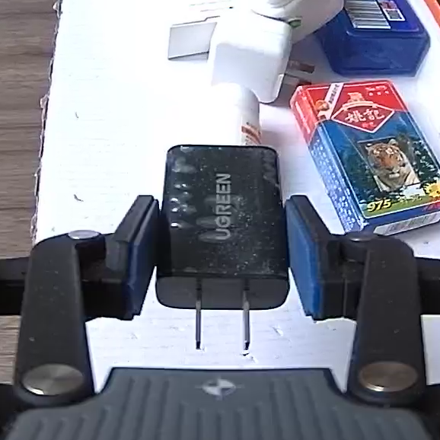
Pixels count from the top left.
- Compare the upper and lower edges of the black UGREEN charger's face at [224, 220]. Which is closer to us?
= Lower
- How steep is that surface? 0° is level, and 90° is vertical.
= 8°
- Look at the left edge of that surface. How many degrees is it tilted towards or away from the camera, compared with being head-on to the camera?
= Towards by 1°
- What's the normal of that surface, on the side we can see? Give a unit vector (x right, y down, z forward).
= [0.01, -0.55, -0.83]
